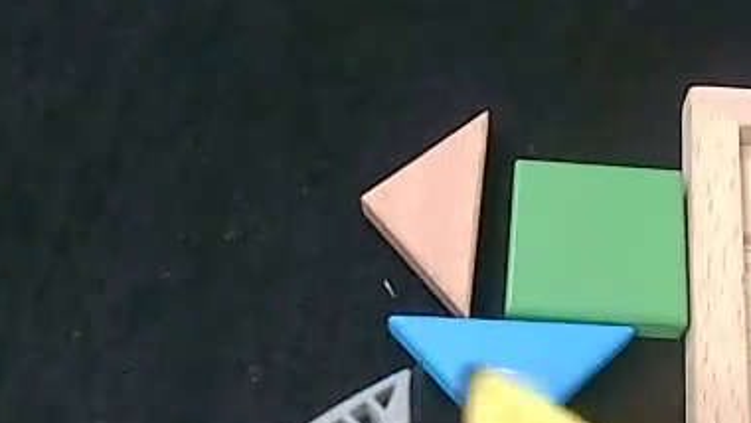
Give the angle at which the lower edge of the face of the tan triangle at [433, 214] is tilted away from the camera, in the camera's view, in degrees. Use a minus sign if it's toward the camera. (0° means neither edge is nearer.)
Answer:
-27
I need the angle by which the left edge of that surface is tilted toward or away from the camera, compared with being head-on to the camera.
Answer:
0 deg.
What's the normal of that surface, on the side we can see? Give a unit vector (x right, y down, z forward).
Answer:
[-0.06, -0.46, -0.88]
